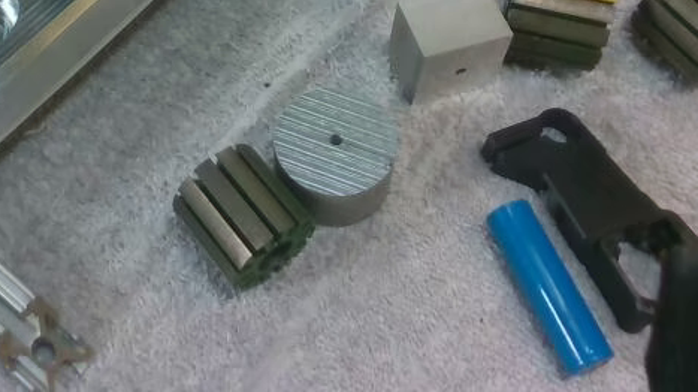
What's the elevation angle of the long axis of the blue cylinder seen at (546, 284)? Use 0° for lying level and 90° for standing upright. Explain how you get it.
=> Ends: lower (592, 369); upper (503, 205)
Axis, upper to lower (right, down, forward): (0.38, 0.86, -0.34)
Up: (0.09, -0.42, -0.90)
Result: 1 deg.
